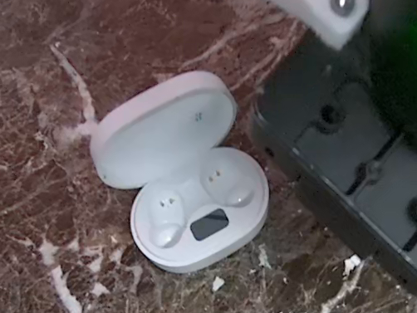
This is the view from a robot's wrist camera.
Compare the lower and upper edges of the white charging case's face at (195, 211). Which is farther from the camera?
upper
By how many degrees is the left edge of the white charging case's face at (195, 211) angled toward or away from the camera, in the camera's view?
away by 11 degrees
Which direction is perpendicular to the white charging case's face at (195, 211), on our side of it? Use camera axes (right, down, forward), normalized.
x=-0.15, y=-0.47, z=-0.87
